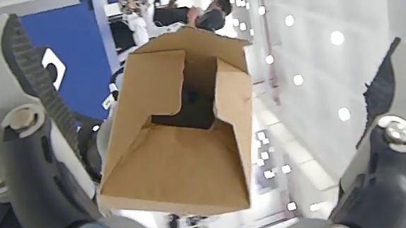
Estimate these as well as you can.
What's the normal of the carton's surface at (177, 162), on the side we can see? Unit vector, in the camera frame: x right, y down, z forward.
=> [0.18, -0.26, -0.95]
